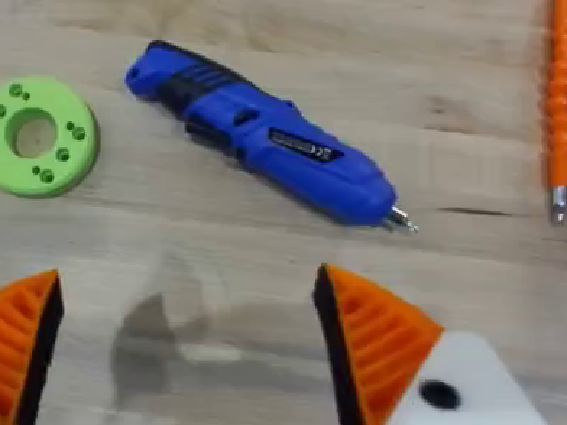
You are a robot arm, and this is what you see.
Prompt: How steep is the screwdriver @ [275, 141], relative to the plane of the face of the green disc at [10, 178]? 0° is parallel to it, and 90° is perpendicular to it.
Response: 2 degrees.

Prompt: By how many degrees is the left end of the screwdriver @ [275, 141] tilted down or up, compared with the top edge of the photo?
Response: Up by 33 degrees.

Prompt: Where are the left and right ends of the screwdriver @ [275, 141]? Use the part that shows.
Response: [138, 52] and [415, 233]

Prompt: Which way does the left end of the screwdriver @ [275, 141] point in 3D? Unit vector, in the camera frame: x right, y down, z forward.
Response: x=-0.82, y=-0.57, z=0.02

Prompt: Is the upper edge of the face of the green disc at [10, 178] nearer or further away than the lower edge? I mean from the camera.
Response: Further away.

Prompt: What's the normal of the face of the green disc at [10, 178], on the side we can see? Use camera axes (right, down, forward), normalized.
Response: x=0.17, y=-0.20, z=-0.96

